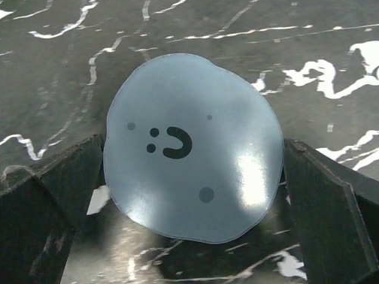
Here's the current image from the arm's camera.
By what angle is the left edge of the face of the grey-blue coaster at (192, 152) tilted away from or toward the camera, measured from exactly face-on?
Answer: 4 degrees away from the camera
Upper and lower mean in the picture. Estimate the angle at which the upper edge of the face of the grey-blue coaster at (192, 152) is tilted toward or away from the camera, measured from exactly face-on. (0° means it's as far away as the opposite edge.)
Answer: 2 degrees toward the camera
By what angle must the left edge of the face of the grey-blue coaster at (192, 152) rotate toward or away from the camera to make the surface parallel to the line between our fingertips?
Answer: Turn it 3 degrees toward the camera
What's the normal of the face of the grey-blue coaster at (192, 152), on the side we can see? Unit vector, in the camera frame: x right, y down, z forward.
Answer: x=-0.09, y=0.01, z=-1.00
